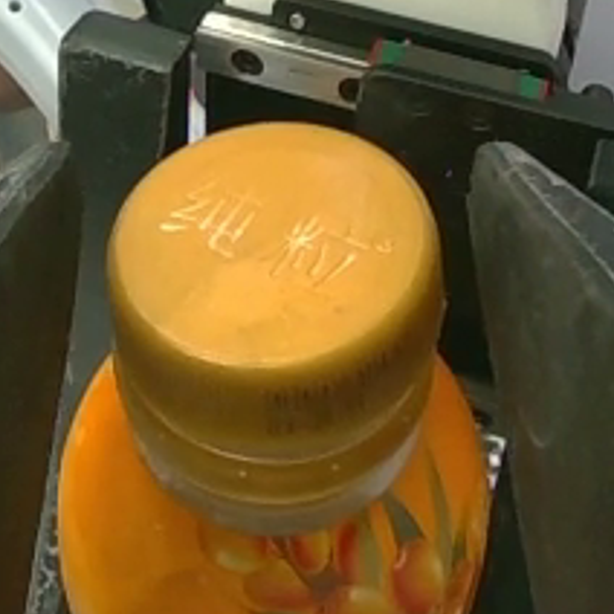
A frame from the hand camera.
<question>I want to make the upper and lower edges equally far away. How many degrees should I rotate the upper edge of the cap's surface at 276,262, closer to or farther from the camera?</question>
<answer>Turn it 36° closer to the camera.</answer>
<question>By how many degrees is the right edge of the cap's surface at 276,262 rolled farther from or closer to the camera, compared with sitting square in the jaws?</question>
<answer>2° closer.</answer>
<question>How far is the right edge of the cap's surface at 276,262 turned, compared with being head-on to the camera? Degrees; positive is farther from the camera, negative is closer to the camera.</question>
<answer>-3</answer>
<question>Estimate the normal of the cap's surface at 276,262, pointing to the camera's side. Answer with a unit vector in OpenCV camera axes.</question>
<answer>[-0.02, -0.56, -0.83]</answer>
